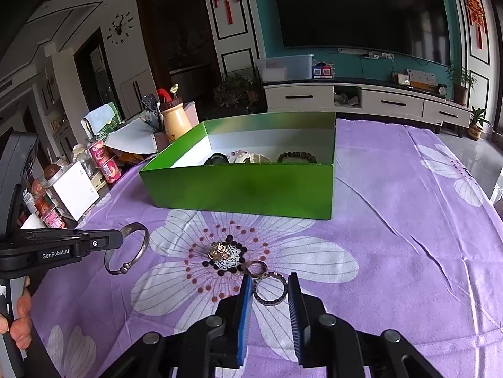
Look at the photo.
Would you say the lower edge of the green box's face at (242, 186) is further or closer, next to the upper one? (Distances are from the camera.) further
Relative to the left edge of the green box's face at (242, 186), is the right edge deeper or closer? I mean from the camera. closer
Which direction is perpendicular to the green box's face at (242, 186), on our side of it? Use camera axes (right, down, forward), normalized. (-0.32, 0.60, -0.73)
